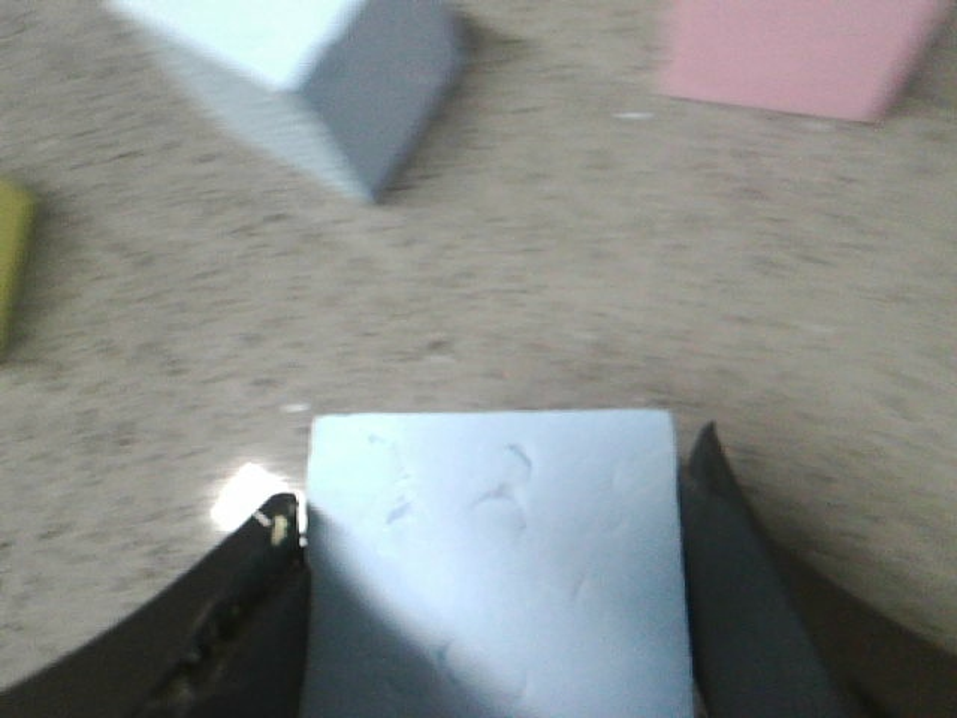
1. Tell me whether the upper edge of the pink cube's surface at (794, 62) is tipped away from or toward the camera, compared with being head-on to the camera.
Toward
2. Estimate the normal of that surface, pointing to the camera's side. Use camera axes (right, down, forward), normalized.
[-0.25, 0.94, -0.24]
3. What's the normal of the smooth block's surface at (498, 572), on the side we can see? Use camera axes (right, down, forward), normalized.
[-0.02, -0.33, -0.94]
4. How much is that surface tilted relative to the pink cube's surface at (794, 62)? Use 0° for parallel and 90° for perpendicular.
85°
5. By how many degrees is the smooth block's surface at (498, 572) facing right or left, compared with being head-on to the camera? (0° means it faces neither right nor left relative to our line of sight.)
0°
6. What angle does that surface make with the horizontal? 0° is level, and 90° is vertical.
7°
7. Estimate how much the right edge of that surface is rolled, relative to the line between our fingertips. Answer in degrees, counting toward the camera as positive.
0
